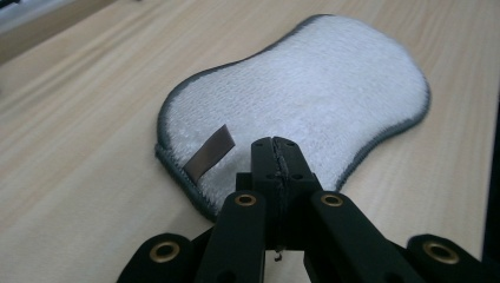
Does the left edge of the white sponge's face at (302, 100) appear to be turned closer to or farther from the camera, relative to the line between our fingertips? closer to the camera
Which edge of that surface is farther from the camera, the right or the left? the right edge
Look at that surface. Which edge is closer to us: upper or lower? the lower edge
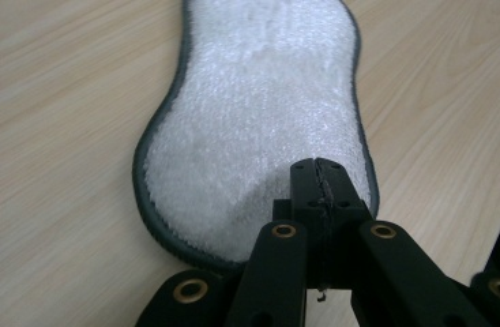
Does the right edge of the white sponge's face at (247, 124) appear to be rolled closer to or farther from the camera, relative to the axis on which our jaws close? farther from the camera
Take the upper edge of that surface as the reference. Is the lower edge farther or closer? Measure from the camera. closer
